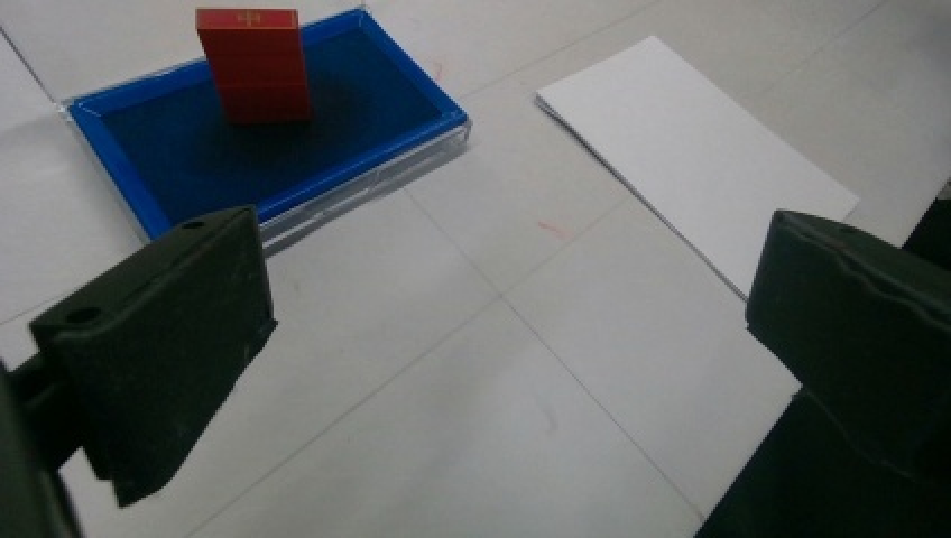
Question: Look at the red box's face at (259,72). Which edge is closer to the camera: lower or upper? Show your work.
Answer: Normal (right, down, forward): [0.26, 0.85, -0.45]
Result: The upper edge.

